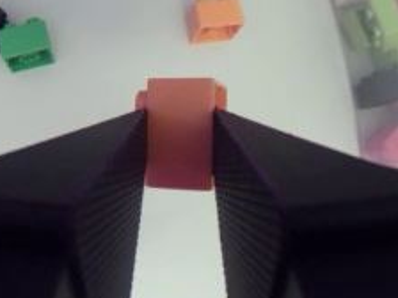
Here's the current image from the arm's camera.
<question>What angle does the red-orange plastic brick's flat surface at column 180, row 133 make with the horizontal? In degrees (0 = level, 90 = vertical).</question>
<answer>23 degrees</answer>
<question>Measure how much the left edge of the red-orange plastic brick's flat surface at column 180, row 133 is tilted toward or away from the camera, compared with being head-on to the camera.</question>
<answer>away by 5 degrees</answer>
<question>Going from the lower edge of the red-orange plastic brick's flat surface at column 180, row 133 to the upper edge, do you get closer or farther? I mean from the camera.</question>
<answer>closer</answer>
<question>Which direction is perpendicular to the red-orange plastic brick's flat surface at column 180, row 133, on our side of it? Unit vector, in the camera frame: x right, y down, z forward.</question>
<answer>[-0.04, 0.19, -0.98]</answer>
